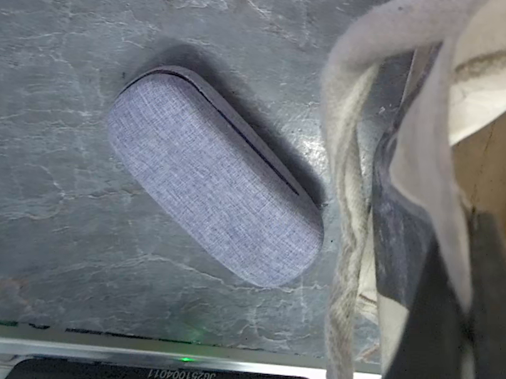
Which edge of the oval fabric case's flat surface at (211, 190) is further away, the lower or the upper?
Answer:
lower
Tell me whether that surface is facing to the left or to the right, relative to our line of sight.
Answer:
left
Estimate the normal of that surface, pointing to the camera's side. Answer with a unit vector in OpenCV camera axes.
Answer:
(-0.32, 0.58, -0.75)
